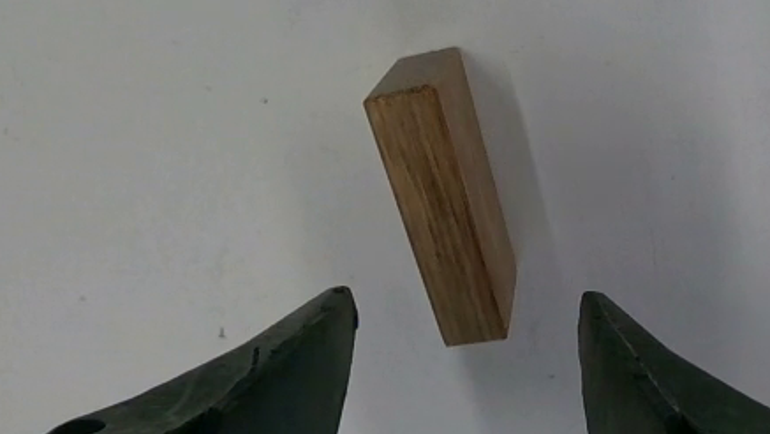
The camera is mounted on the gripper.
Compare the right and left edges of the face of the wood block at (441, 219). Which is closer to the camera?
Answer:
the right edge
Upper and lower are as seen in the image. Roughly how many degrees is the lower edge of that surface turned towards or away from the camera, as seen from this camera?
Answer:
away from the camera by 28 degrees
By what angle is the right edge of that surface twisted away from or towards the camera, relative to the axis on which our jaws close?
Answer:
towards the camera by 4 degrees
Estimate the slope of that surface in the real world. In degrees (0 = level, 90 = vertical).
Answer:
1 degree
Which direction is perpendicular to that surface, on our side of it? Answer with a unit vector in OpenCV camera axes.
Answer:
[-0.22, 0.45, -0.86]
